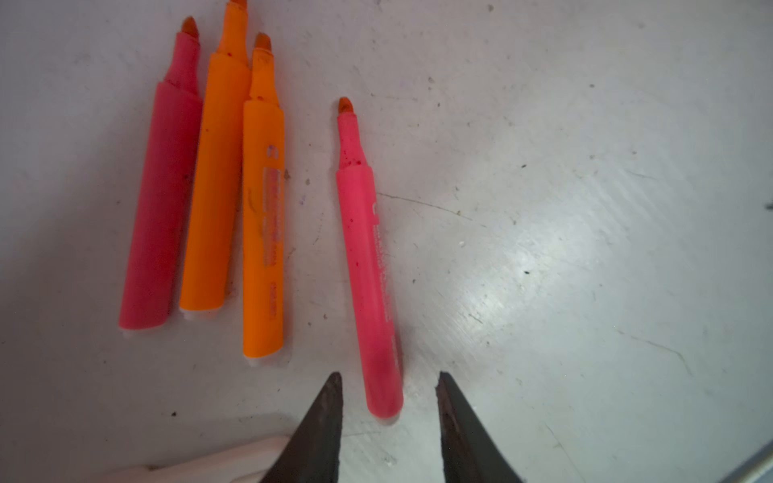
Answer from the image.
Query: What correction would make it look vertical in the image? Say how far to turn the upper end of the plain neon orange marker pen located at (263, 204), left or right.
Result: 0 degrees
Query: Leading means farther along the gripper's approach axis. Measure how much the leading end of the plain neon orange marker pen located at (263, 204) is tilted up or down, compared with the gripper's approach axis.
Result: Up by 68 degrees
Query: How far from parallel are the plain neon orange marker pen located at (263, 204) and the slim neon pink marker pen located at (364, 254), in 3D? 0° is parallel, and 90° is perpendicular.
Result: 10 degrees
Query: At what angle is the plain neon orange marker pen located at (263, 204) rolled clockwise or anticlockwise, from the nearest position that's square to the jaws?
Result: Clockwise by 2 degrees
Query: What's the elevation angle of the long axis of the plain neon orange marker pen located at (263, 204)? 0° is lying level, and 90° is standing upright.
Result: 1 degree
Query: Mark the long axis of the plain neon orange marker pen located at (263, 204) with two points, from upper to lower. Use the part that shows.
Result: (263, 33) and (264, 358)
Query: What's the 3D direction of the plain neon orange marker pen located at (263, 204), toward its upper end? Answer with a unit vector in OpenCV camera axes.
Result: [0.03, -1.00, -0.09]
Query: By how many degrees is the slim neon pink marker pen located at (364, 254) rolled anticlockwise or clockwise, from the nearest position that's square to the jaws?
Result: Anticlockwise by 9 degrees
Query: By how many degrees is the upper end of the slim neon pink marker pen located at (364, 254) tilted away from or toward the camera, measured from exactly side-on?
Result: Toward by 5 degrees
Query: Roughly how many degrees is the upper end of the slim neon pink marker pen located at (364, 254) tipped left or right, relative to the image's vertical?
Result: Left by 8 degrees
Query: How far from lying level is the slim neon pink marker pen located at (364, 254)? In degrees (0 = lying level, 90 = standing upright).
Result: 3 degrees
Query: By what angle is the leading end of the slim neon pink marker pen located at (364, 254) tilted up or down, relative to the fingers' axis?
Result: Up by 65 degrees
